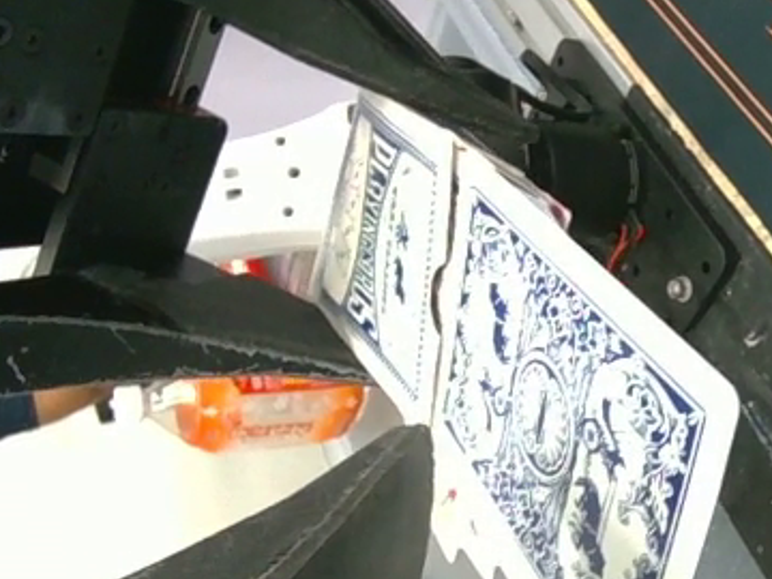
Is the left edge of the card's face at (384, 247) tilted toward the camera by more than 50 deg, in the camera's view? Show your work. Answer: Normal (right, down, forward): (-0.94, -0.04, -0.34)
Result: nope
